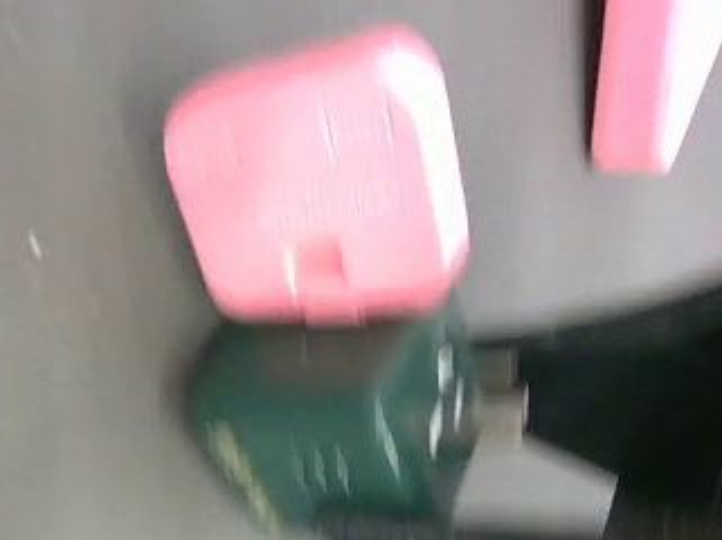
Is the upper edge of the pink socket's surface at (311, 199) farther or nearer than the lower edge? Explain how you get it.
Normal (right, down, forward): x=-0.34, y=0.45, z=-0.82
Result: Nearer.
